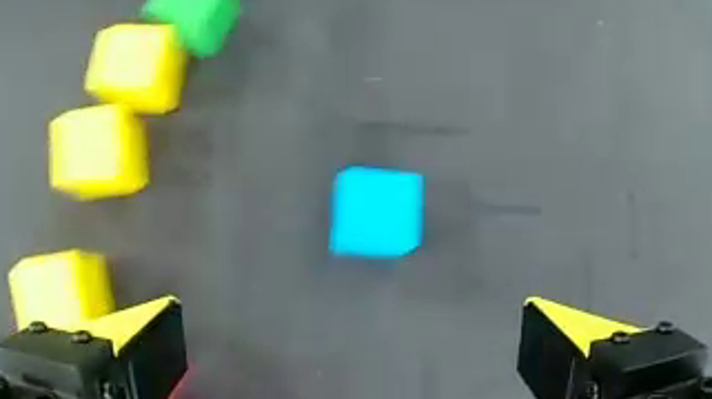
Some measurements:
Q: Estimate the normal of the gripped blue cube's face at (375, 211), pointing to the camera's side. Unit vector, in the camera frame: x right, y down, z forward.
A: [0.09, -0.17, -0.98]
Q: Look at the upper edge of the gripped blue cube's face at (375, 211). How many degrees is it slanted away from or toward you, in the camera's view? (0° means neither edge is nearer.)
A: away by 9°
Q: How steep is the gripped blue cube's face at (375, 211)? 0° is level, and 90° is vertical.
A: 2°
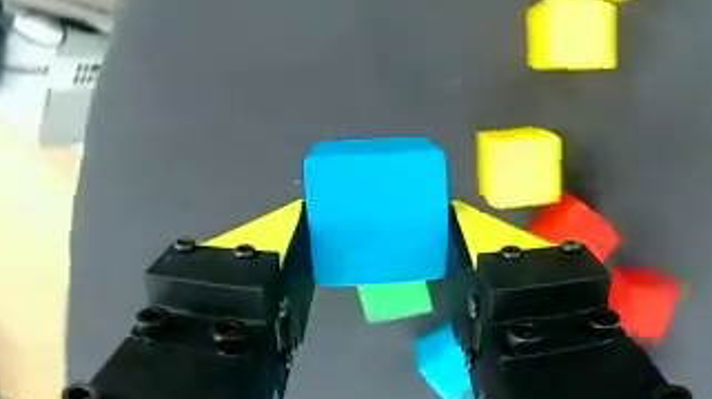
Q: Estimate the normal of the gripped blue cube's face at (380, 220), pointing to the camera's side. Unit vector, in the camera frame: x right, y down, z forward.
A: [0.03, 0.21, -0.98]
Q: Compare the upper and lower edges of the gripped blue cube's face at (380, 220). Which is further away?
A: lower
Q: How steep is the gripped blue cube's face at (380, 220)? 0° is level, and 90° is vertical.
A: 7°
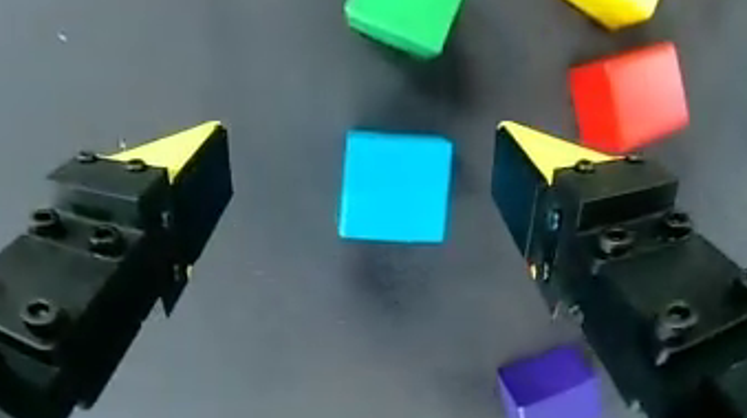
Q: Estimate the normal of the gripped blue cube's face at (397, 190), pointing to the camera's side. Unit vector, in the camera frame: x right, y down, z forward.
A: [-0.01, 0.22, -0.98]
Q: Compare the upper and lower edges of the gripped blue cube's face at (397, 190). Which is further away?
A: lower
